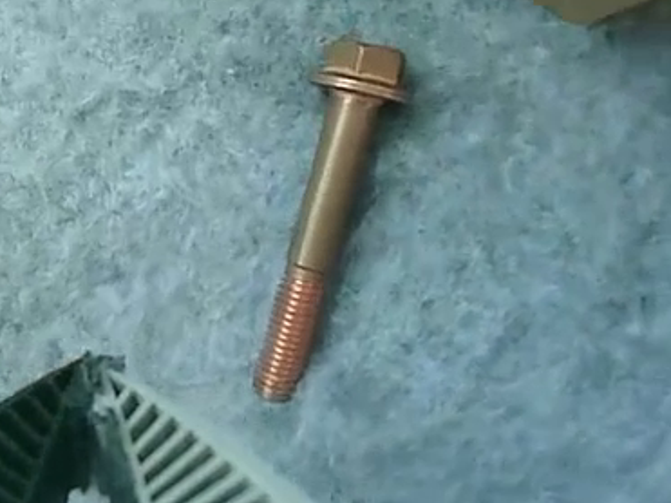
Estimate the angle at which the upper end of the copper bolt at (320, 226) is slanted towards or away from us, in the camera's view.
Towards by 8°

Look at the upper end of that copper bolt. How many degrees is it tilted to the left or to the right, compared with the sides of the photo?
Right by 15°

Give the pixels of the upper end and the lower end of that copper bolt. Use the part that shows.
(371, 43) and (273, 401)

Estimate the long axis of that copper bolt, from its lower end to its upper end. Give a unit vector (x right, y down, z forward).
[0.26, -0.95, -0.15]

